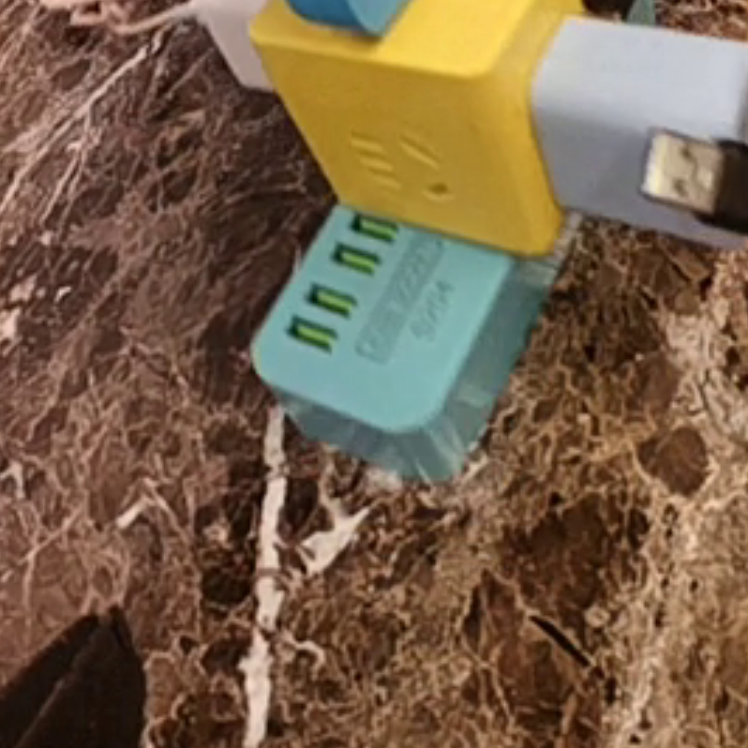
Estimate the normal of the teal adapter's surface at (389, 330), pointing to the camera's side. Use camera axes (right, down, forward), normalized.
(-0.28, -0.35, -0.89)
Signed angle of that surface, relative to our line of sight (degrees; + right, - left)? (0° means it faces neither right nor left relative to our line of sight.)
-17
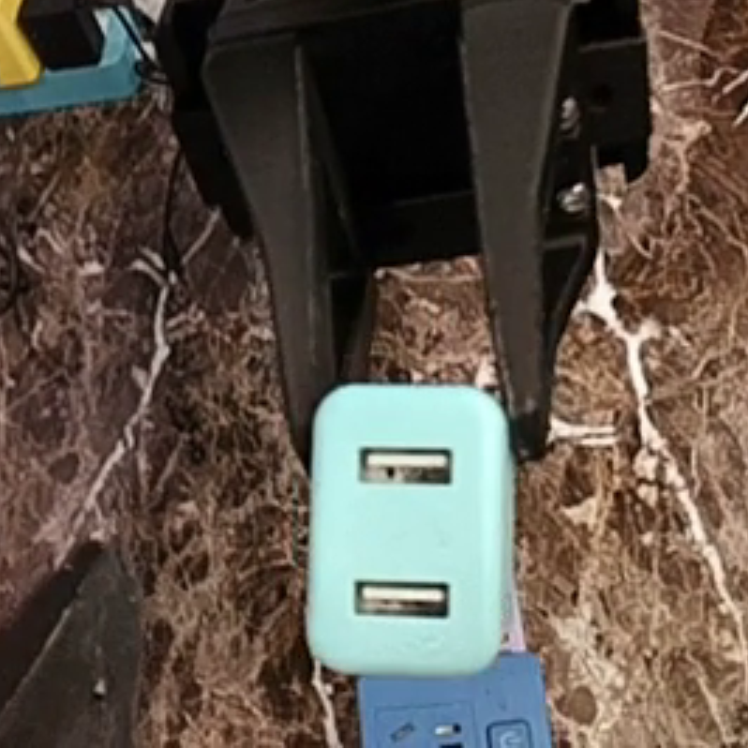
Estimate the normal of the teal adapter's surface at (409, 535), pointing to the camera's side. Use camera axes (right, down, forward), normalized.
(-0.13, -0.09, -0.99)
